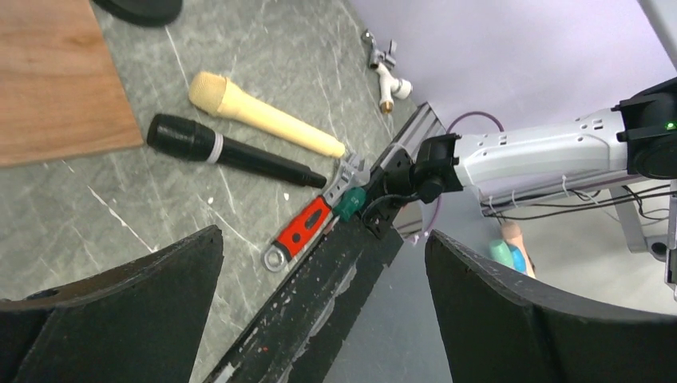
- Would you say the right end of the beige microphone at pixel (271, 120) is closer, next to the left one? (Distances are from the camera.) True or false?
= false
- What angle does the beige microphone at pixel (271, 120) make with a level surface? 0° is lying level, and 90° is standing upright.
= 5 deg
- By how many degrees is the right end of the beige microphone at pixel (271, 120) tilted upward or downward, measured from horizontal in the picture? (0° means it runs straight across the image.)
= 24 deg down
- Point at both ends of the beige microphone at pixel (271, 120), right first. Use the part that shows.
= (344, 152) and (191, 84)
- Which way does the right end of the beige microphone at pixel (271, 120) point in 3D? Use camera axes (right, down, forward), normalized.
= x=0.70, y=0.23, z=0.67
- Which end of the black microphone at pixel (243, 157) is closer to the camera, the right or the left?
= left
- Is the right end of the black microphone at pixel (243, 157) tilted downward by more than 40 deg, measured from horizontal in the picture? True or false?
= false
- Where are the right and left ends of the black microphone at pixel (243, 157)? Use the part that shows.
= (326, 182) and (148, 129)
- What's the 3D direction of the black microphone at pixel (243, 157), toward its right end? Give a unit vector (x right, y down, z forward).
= x=0.71, y=0.20, z=0.67
